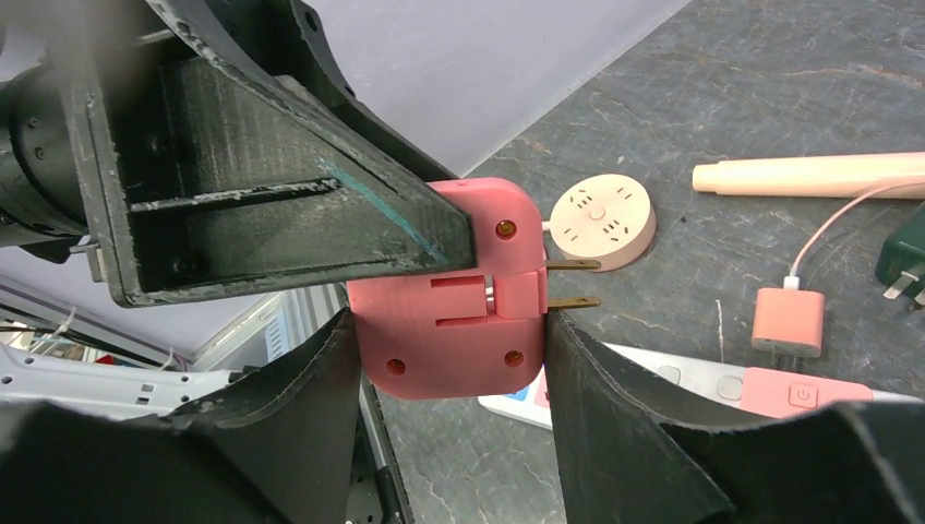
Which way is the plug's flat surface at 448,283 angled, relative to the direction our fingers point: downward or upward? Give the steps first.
Normal (right, down, forward): x=0.00, y=0.27, z=-0.96
Fingers: x=0.00, y=-0.77, z=0.64
Result: upward
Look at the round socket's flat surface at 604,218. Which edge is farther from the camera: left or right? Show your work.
Normal (right, down, forward): x=-0.49, y=-0.50, z=-0.72
Result: the left edge
